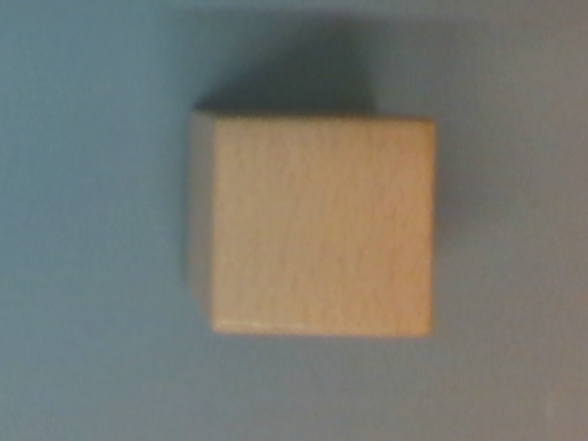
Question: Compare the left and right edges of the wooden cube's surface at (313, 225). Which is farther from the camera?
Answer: The right edge

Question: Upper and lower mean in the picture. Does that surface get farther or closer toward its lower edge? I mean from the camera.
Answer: Farther

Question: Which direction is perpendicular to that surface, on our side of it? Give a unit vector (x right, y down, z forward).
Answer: (0.20, 0.14, -0.97)

